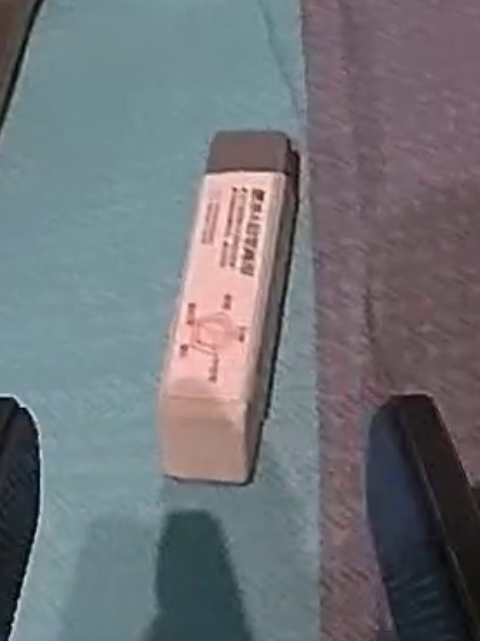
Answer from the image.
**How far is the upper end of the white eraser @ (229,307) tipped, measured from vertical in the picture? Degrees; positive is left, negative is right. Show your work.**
Ends: upper (259,128); lower (199,485)
Result: -10

